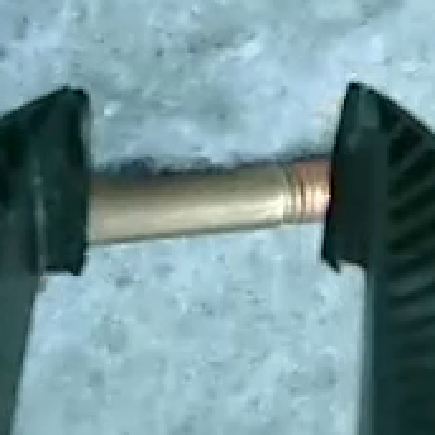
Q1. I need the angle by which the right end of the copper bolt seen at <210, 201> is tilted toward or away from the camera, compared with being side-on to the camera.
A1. 15 degrees away

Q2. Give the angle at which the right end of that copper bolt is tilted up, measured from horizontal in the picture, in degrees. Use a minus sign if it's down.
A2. 6

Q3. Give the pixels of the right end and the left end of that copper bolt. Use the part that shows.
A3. <333, 189> and <87, 213>

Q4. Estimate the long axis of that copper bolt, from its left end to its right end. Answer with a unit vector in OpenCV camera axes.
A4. [0.96, -0.10, 0.26]

